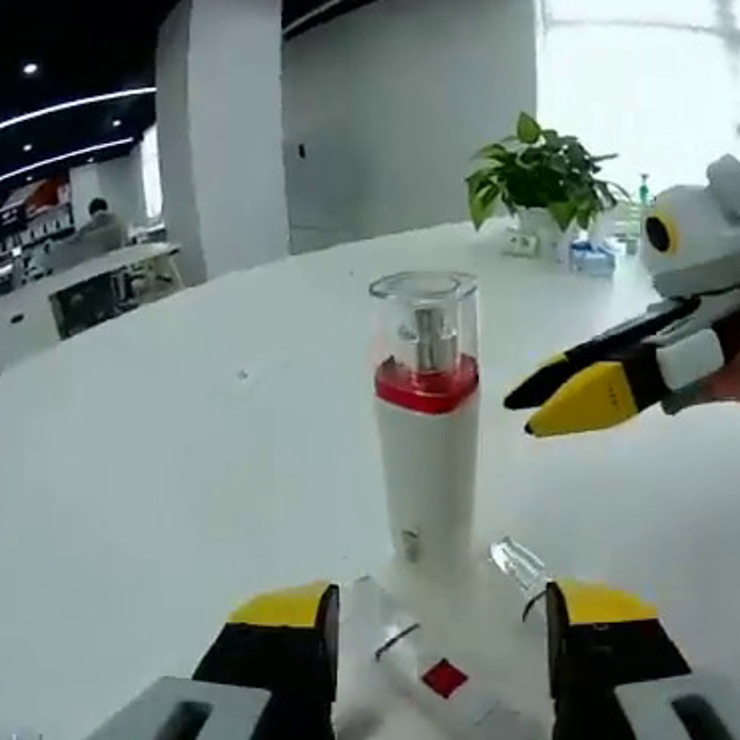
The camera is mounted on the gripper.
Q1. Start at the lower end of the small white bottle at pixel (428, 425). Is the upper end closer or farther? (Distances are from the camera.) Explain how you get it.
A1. Ends: upper (423, 271); lower (434, 579)
Axis, lower to upper (right, down, forward): x=-0.08, y=-0.93, z=-0.37
Result: closer

